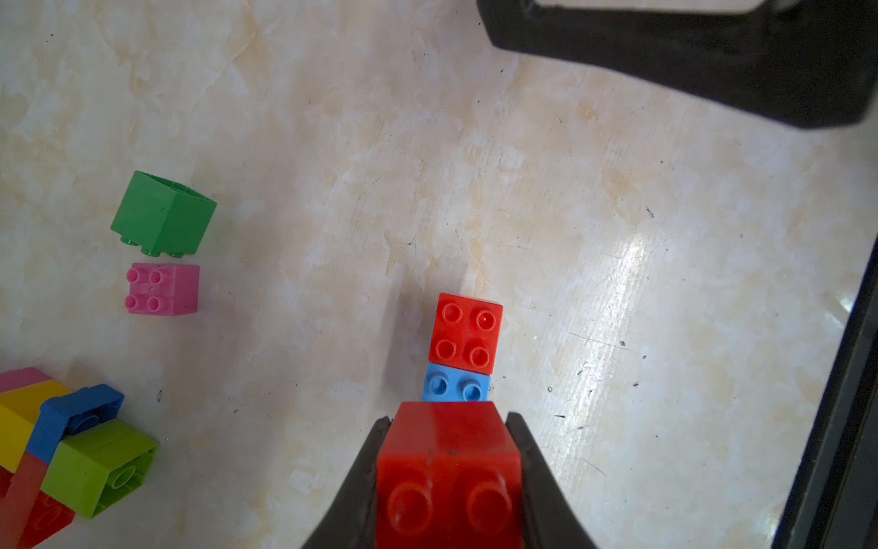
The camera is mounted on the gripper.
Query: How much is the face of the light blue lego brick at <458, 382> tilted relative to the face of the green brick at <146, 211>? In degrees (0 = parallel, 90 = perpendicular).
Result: 8°
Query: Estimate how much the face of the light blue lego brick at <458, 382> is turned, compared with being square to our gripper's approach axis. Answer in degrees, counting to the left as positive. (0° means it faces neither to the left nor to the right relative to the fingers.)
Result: 6
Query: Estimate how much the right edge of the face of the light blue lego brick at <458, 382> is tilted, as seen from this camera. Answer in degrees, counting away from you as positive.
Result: -2
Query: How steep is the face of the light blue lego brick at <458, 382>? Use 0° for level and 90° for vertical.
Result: 7°
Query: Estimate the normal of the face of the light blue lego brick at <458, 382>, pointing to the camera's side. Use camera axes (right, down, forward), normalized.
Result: x=-0.09, y=-0.11, z=-0.99
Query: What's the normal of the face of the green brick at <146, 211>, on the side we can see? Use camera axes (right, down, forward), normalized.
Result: x=-0.04, y=0.02, z=-1.00
